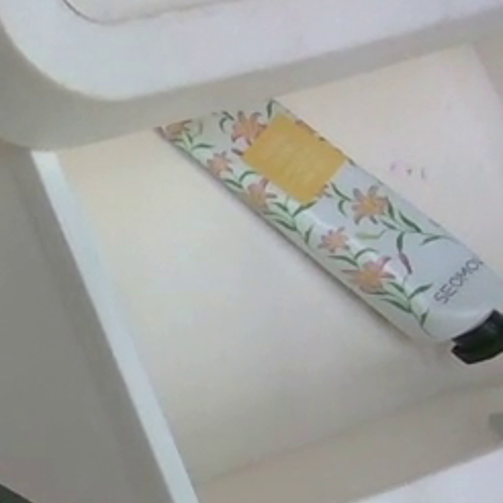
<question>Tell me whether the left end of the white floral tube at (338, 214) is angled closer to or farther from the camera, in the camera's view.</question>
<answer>Closer</answer>
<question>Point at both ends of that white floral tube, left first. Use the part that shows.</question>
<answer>(197, 94) and (501, 352)</answer>
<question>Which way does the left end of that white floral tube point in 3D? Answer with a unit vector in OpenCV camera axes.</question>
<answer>(-0.68, -0.72, -0.14)</answer>
